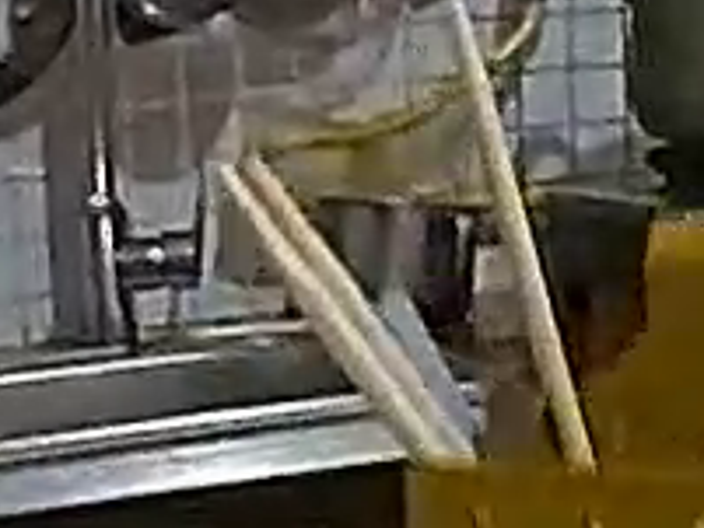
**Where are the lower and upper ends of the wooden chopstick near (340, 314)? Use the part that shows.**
(454, 473) and (228, 155)

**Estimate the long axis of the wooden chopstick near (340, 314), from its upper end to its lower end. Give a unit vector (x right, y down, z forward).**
x=0.57, y=0.80, z=0.20

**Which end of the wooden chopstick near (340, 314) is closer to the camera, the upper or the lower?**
Upper.

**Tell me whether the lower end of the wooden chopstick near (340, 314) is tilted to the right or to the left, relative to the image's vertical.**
Right.

